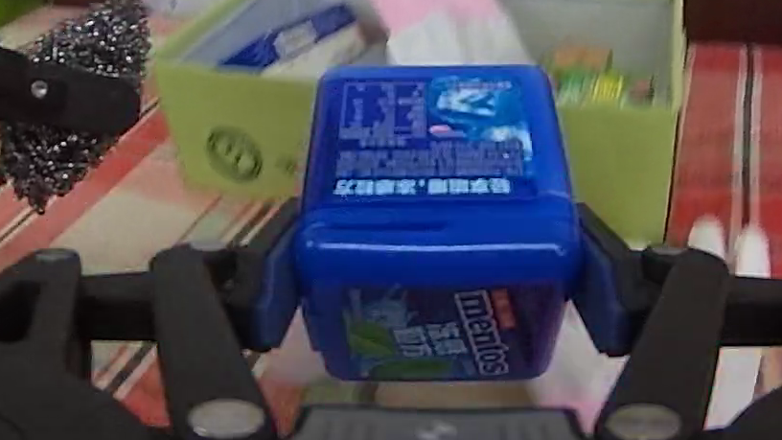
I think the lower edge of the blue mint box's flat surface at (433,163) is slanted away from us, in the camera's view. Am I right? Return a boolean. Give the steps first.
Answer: Normal (right, down, forward): [-0.10, -0.64, -0.76]
Result: false
